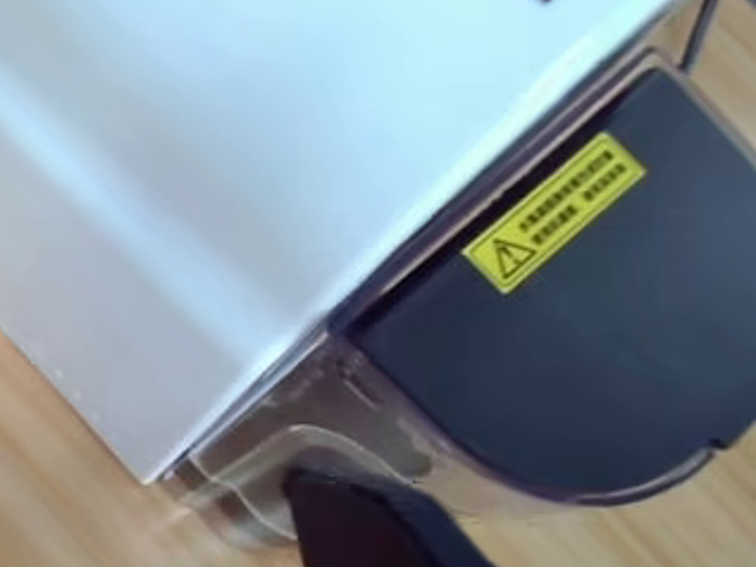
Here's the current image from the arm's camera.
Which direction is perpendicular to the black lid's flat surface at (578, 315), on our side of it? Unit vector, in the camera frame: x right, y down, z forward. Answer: (0.42, -0.41, -0.81)
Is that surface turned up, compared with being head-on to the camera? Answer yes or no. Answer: Yes.
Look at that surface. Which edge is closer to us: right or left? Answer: The left edge.
